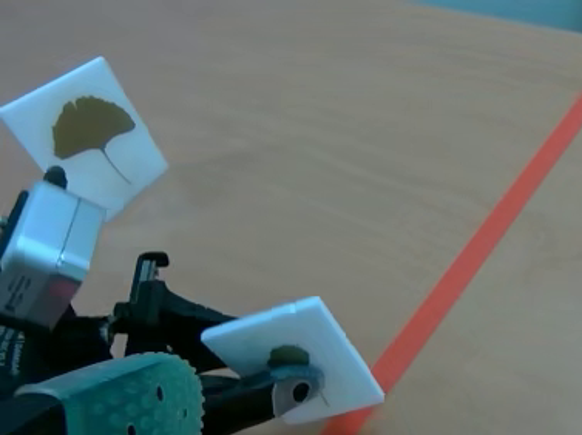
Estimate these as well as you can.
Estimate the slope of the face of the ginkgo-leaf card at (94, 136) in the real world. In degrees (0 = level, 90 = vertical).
89 degrees
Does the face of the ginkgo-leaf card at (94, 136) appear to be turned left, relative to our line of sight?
nope
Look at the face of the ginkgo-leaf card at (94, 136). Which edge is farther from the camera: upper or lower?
lower
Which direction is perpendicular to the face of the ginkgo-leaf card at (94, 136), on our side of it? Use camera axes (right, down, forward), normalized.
(0.76, 0.22, -0.61)
